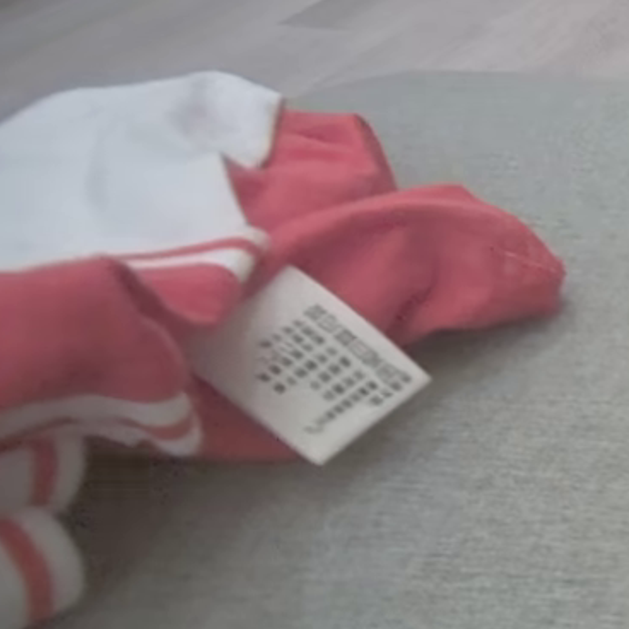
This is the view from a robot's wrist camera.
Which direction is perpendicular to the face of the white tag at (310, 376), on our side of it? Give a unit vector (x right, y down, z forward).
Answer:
[-0.13, -0.42, -0.90]
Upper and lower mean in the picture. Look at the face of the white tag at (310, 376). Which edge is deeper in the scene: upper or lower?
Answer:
the upper edge
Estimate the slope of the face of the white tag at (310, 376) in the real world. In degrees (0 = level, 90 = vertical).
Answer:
35°
